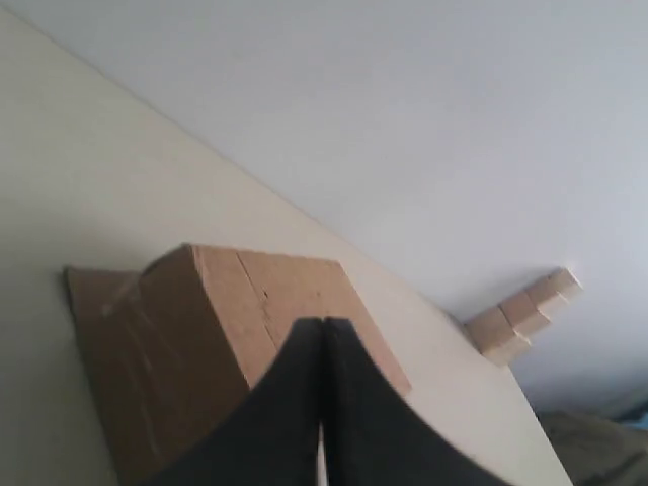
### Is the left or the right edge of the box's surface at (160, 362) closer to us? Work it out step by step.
Normal (right, down, forward): [-0.47, -0.17, -0.86]
Result: Right

